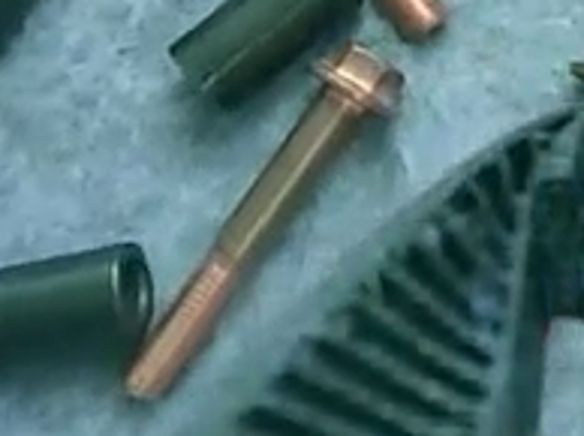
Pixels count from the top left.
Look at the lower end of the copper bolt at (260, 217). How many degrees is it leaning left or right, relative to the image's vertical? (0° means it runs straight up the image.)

Left by 35°.

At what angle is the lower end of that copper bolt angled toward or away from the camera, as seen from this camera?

Away by 8°.

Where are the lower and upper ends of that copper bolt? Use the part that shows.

(136, 398) and (373, 55)

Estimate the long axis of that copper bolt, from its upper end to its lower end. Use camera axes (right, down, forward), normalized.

x=-0.53, y=0.84, z=0.12

